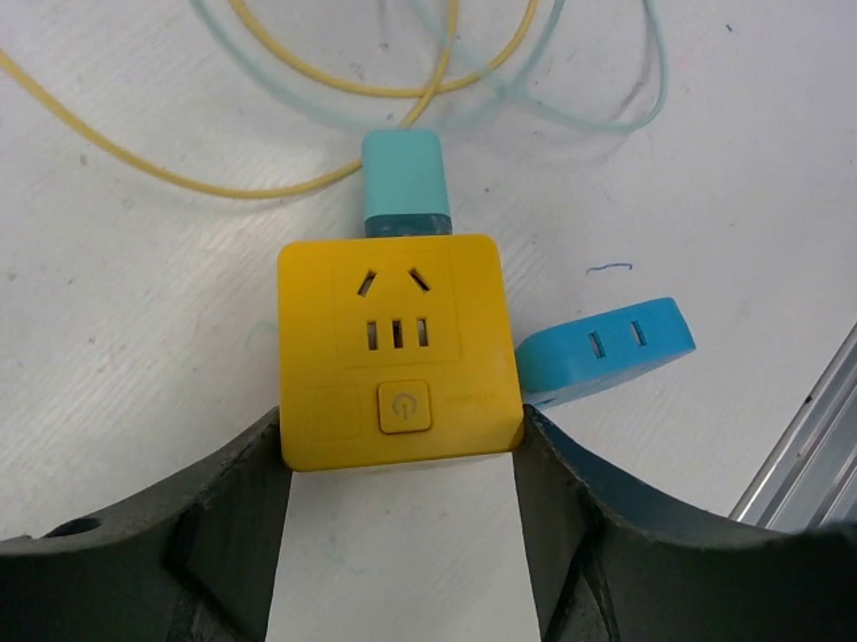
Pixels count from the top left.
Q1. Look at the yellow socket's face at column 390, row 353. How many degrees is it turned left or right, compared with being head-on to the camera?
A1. 2 deg right.

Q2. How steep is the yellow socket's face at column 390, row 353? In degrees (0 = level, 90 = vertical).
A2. 23 deg.

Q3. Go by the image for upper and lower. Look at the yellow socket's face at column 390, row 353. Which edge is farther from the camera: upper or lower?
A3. The upper edge.

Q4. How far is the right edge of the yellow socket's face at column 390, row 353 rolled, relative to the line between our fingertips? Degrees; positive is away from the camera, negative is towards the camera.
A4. 6

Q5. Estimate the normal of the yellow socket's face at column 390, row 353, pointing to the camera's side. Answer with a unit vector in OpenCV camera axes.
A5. (0.10, -0.34, -0.94)

